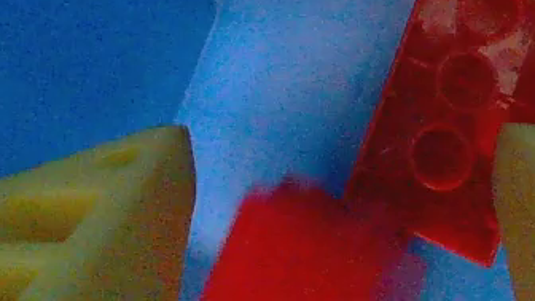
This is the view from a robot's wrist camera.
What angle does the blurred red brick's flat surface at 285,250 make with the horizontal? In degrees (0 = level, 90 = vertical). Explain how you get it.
Normal (right, down, forward): [-0.22, -0.05, -0.98]
Up: [-0.22, 0.12, -0.97]
Result: 10 degrees

